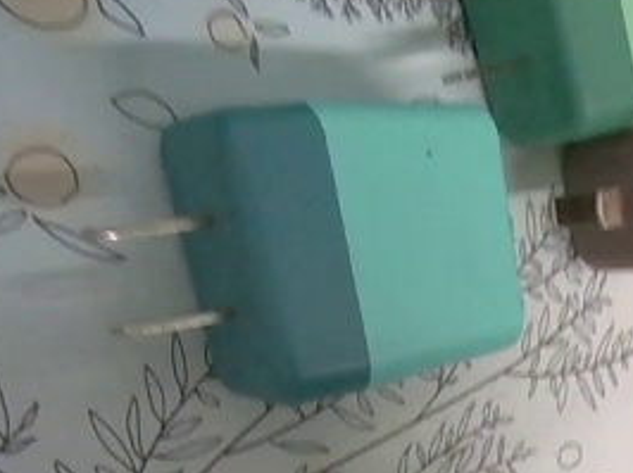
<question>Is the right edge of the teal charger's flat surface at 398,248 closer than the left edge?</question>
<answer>No</answer>
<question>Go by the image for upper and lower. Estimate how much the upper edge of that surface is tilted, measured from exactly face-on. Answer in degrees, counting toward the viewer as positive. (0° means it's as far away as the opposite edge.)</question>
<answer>-3</answer>
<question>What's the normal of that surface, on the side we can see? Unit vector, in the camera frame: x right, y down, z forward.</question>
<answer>[0.46, -0.06, -0.89]</answer>
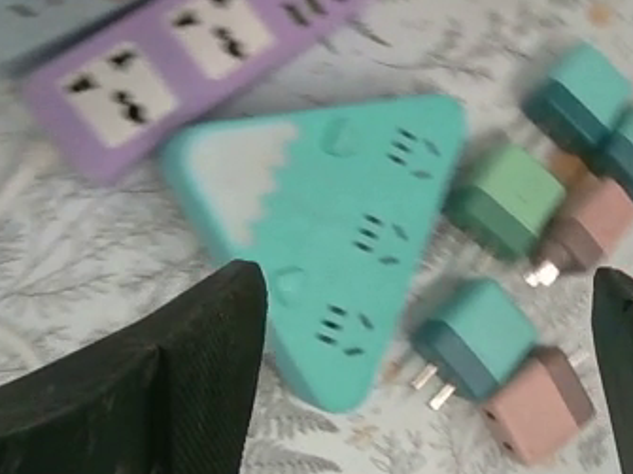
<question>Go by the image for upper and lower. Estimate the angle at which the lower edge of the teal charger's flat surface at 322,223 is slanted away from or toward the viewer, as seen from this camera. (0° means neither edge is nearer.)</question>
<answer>1° toward</answer>
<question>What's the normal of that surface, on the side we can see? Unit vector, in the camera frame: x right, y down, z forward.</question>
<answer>[0.38, 0.00, -0.92]</answer>
